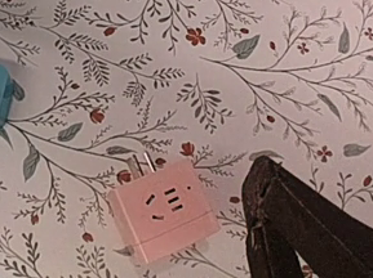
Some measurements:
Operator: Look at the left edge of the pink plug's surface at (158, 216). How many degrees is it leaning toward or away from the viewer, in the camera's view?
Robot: Toward by 8°.
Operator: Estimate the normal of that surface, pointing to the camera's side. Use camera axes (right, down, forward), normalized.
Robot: (0.18, -0.20, -0.96)
